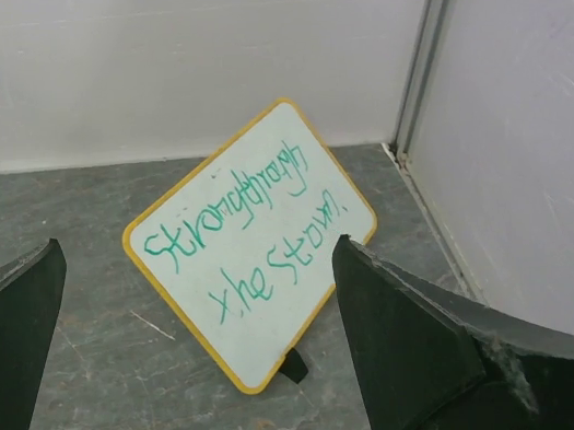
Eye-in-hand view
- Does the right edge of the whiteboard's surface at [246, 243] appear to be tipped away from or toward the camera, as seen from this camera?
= away
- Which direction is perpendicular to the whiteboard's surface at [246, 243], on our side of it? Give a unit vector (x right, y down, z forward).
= x=0.63, y=-0.22, z=-0.75
